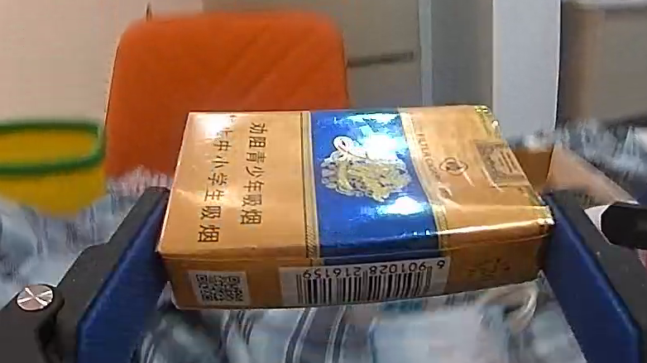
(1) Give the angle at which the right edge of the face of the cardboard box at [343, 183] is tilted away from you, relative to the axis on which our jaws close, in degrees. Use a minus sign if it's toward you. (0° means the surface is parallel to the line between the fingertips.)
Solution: 1
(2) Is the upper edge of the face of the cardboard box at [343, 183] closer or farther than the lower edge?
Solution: farther
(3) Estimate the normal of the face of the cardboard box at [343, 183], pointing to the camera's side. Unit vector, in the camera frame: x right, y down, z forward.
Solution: [-0.01, -0.73, -0.68]
